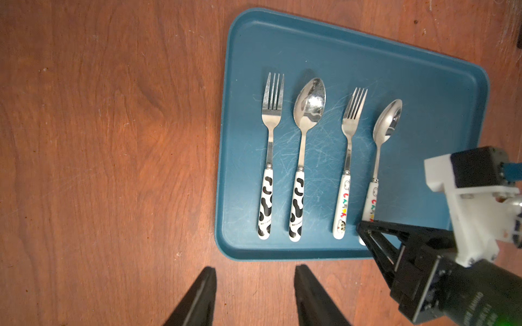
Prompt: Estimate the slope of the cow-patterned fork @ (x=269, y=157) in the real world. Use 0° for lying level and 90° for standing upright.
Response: 5°

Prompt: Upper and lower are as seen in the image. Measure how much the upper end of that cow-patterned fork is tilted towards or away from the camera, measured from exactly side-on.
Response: 1° towards the camera

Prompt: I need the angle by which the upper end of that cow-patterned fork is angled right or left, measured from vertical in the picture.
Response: 3° right

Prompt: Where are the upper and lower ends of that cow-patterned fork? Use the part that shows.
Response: (x=274, y=73) and (x=264, y=239)

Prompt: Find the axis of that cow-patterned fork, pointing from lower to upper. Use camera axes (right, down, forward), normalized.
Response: (0.06, -1.00, -0.04)

